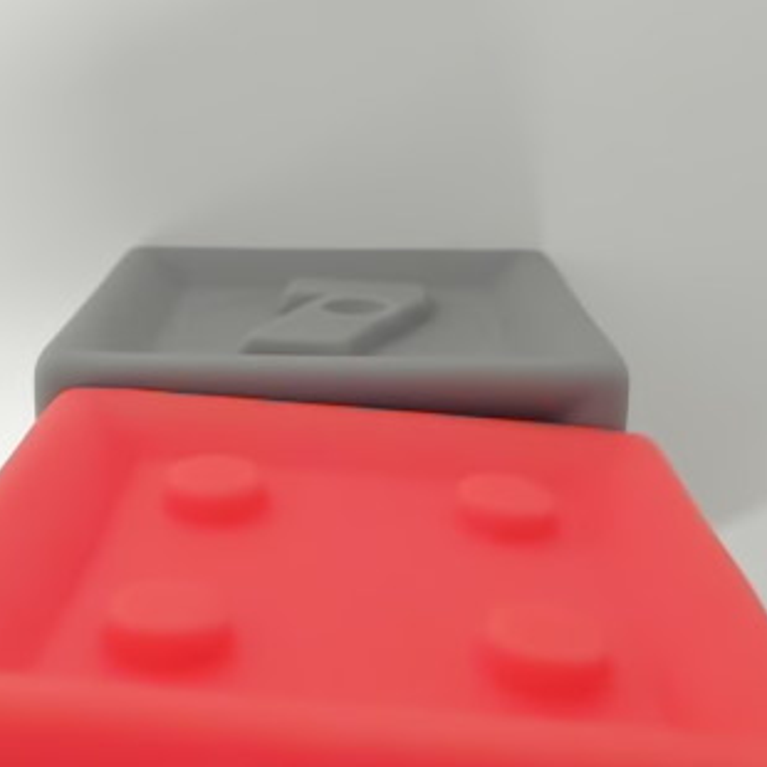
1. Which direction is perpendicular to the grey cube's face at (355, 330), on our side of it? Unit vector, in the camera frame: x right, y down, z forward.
(0.00, -0.96, -0.29)
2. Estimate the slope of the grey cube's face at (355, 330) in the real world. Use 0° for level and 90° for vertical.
90 deg
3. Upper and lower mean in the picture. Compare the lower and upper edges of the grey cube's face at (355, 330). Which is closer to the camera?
Lower
